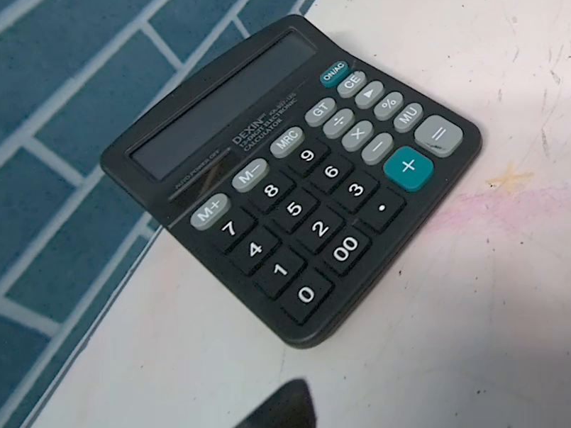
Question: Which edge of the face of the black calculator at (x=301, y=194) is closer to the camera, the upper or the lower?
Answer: Lower.

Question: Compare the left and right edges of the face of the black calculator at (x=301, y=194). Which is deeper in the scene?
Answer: Left.

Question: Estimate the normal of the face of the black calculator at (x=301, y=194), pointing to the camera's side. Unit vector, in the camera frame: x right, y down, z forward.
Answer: x=-0.37, y=-0.53, z=-0.76

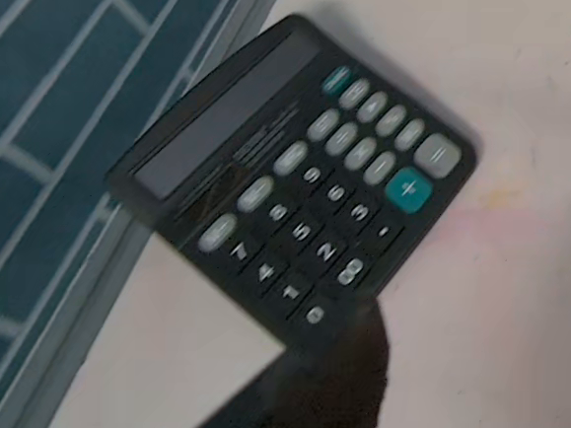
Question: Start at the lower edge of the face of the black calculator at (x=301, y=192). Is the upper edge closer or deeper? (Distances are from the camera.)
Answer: Deeper.

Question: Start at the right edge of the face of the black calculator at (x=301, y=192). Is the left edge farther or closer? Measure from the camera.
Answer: Farther.

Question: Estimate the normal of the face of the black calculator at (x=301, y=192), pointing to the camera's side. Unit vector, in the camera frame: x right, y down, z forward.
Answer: x=-0.27, y=-0.38, z=-0.89

